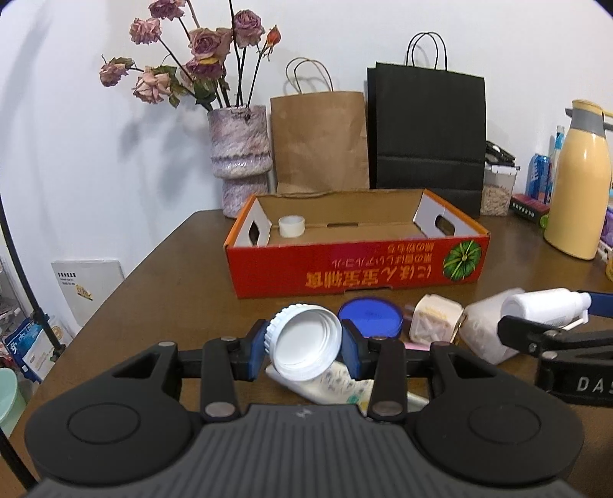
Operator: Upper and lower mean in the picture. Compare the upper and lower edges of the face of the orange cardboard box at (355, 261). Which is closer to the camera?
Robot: upper
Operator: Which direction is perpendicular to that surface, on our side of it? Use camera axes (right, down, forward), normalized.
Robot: [0.04, 0.48, -0.88]
